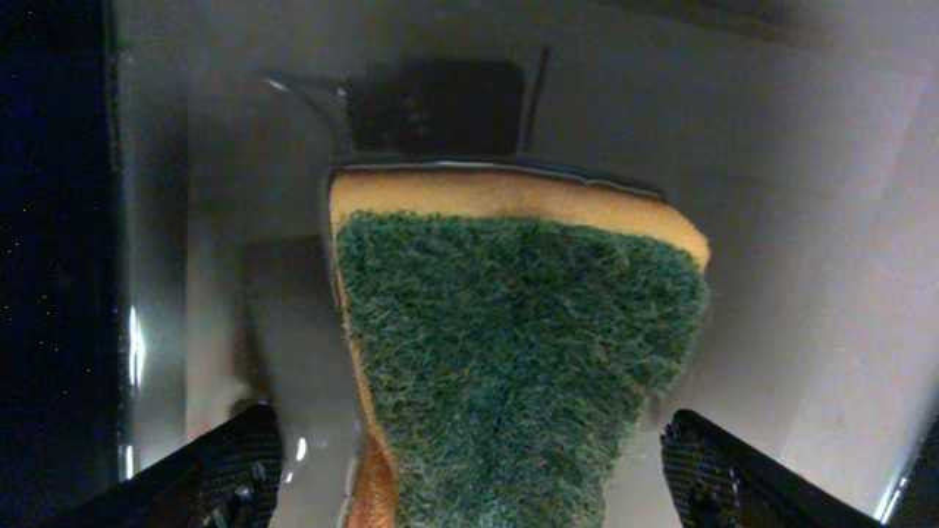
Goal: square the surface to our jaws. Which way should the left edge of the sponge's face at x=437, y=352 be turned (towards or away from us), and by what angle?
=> Turn it 4 deg away from us
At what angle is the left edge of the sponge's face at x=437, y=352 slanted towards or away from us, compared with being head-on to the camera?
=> 0 deg
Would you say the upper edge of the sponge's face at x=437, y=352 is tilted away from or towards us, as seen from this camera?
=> Towards
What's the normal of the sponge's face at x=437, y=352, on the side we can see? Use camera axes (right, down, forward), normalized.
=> x=0.07, y=0.28, z=-0.96
